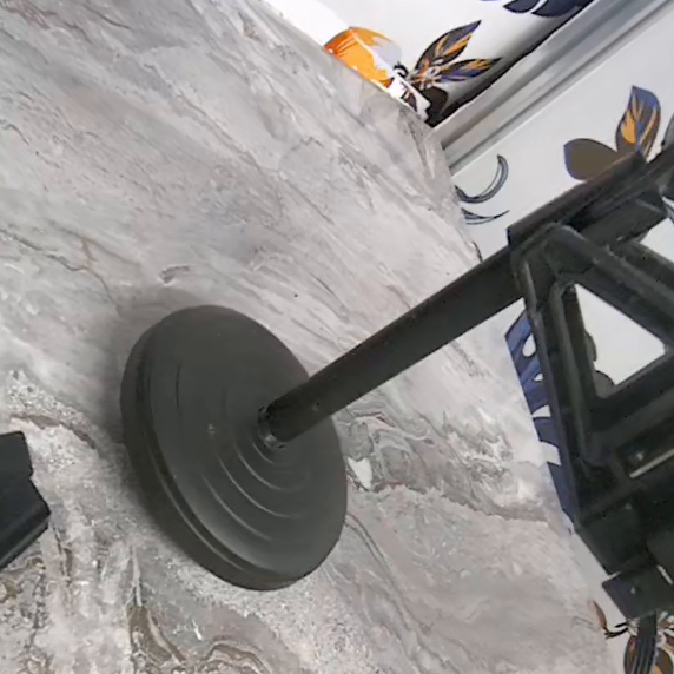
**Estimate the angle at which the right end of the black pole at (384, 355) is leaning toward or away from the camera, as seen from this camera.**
31° toward.

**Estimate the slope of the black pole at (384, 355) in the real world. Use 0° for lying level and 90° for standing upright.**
85°.

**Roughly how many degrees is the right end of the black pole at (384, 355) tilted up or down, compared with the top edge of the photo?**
33° up.

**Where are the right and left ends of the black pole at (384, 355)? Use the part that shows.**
(514, 269) and (266, 433)

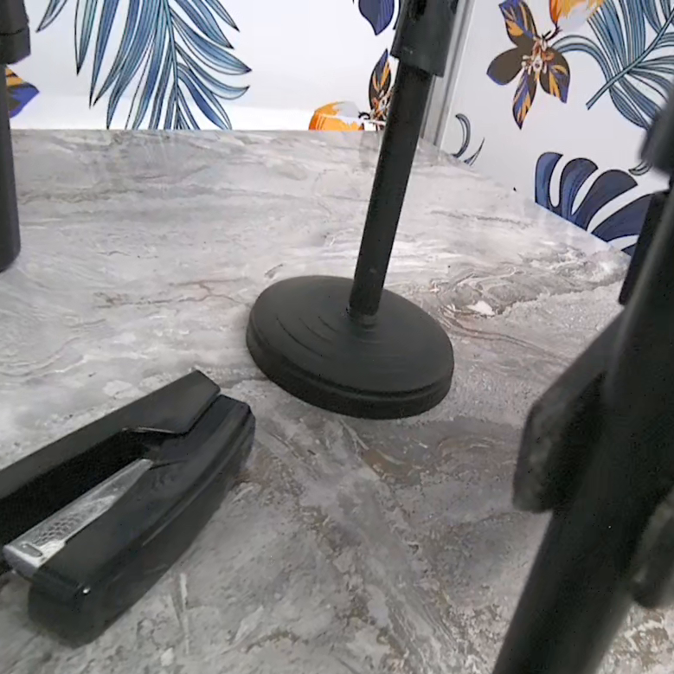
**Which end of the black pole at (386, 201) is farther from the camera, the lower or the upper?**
Lower.

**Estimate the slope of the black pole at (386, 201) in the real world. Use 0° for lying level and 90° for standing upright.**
86°.

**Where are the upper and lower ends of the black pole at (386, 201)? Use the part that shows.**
(417, 67) and (360, 318)

